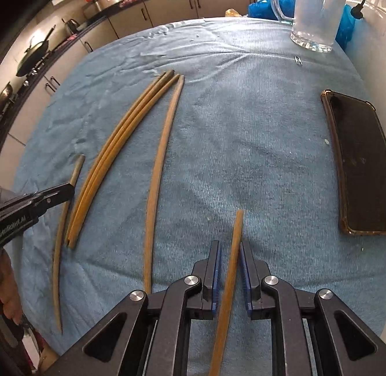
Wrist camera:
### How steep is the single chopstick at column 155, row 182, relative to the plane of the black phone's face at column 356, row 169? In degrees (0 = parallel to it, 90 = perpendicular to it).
0 degrees

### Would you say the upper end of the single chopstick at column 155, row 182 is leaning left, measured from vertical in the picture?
no

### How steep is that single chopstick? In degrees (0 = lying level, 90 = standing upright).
0 degrees

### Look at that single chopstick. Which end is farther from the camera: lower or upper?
the upper end

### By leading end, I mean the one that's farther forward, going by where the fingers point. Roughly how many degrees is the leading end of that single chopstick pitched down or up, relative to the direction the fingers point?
up by 61 degrees

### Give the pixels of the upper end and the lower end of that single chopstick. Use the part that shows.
column 183, row 76 and column 147, row 293

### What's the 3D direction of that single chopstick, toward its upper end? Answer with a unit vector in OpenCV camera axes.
x=0.09, y=-0.95, z=0.29

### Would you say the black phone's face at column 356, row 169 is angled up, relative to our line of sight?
yes

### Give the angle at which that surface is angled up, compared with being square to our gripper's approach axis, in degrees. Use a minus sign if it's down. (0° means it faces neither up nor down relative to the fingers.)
29

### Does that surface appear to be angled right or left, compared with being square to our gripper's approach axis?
left

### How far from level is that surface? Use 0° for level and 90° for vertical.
4 degrees

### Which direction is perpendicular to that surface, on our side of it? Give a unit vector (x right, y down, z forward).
x=-0.31, y=-0.31, z=-0.90

